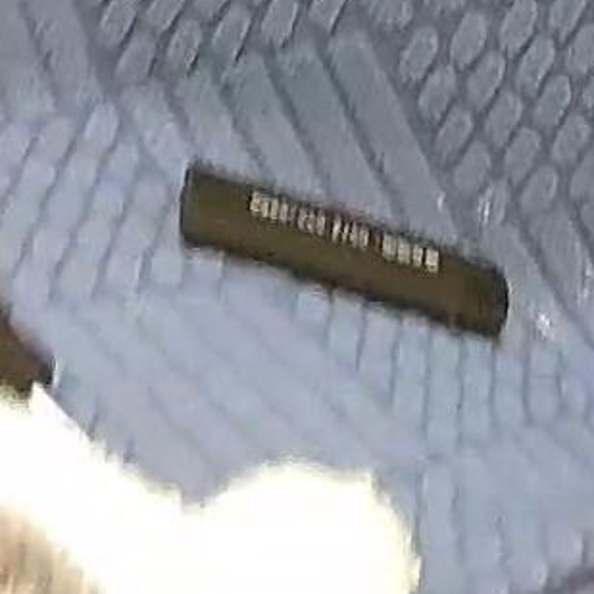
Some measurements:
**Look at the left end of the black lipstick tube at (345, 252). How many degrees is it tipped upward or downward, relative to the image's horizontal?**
upward by 19 degrees

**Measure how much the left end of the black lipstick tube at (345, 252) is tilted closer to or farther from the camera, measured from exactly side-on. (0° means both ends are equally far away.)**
closer to the camera by 20 degrees

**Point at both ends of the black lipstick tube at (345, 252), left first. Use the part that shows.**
(178, 196) and (510, 311)

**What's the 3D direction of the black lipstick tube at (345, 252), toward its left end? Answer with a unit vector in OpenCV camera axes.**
[-0.90, -0.30, -0.31]

